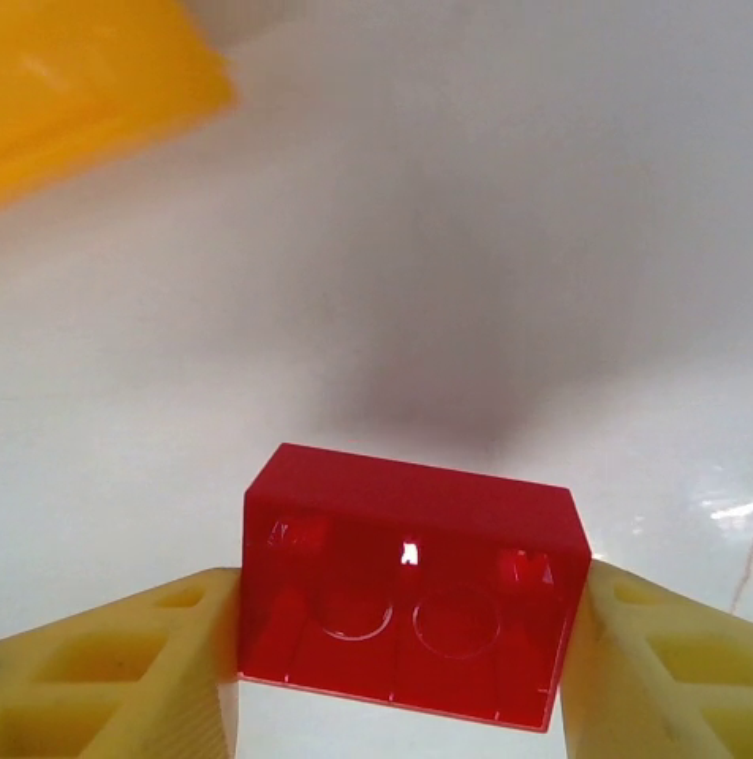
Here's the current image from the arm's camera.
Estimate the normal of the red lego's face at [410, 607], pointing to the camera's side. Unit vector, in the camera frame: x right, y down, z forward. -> [-0.10, 0.19, -0.98]
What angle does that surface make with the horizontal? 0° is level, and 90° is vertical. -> 4°
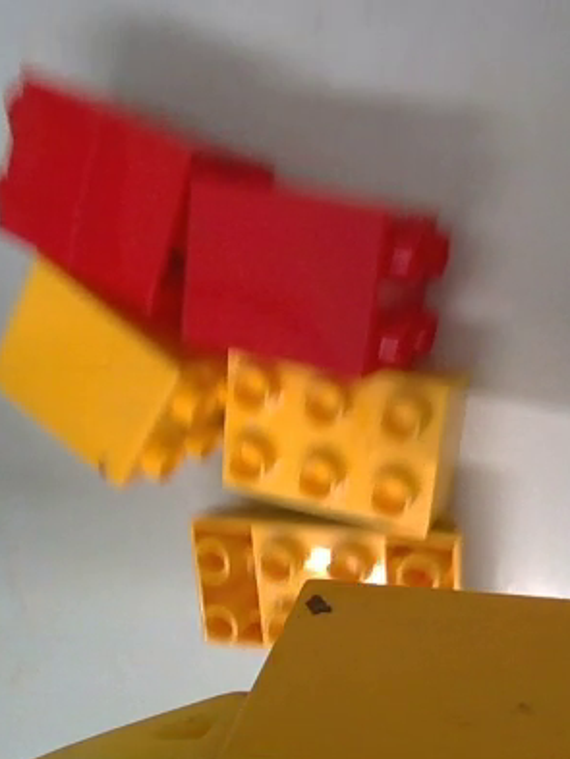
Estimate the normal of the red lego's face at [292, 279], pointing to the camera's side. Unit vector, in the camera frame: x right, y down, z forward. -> [-0.43, 0.19, -0.88]
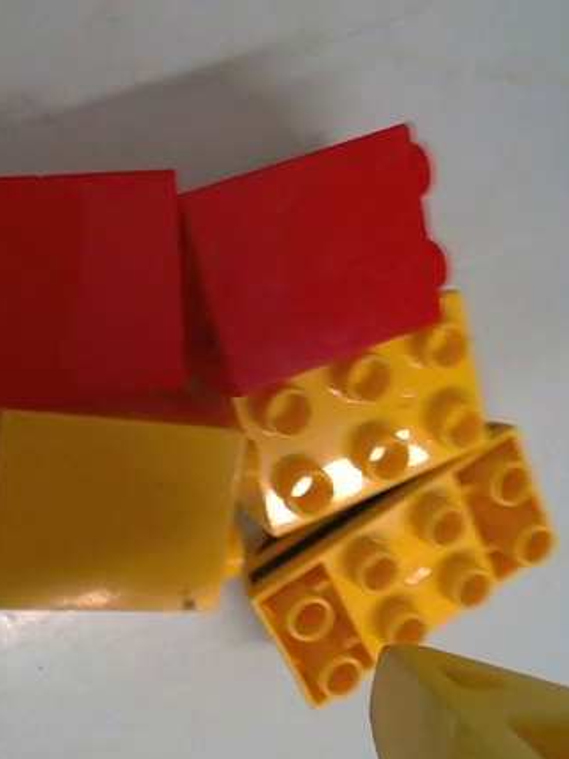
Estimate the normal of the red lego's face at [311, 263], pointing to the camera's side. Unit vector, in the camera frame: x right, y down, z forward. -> [0.43, 0.18, -0.88]
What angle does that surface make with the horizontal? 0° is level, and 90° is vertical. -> 0°
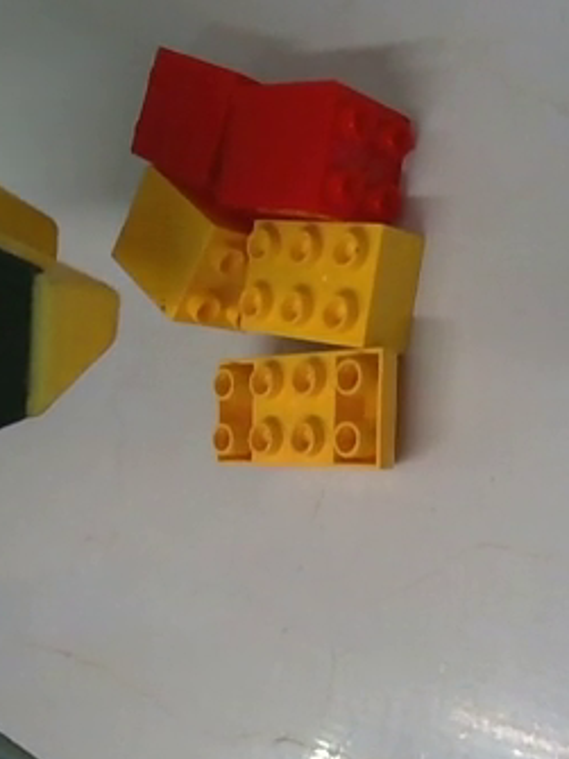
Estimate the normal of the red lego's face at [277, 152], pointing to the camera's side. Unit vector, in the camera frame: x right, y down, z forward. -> [-0.69, -0.07, -0.72]
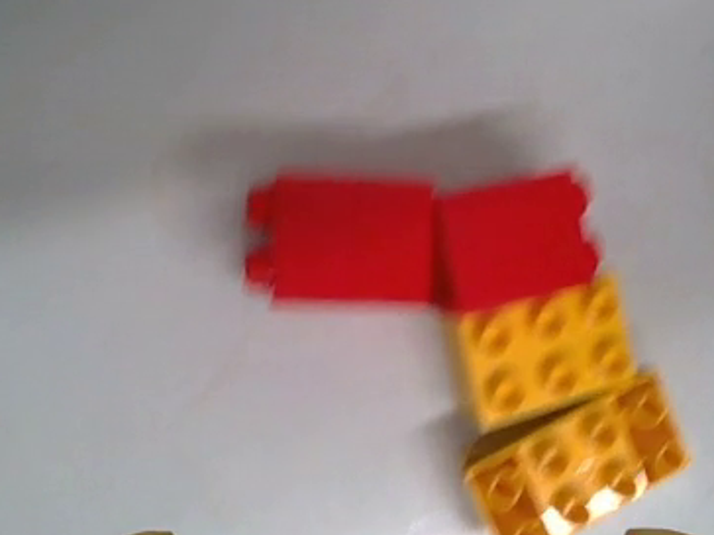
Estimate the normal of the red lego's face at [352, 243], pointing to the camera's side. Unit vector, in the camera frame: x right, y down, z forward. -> [0.18, 0.01, -0.98]
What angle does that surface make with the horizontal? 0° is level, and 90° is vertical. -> 1°
